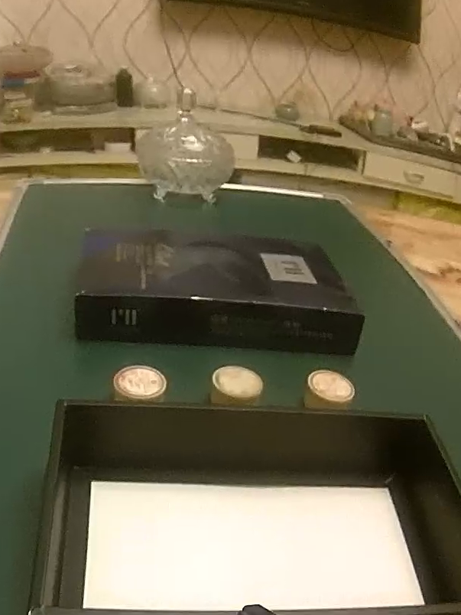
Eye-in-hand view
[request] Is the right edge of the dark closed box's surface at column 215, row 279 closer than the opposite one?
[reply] no
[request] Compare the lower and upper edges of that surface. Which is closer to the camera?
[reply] lower
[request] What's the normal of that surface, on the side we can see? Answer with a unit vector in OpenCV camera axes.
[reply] (0.13, -0.86, -0.49)
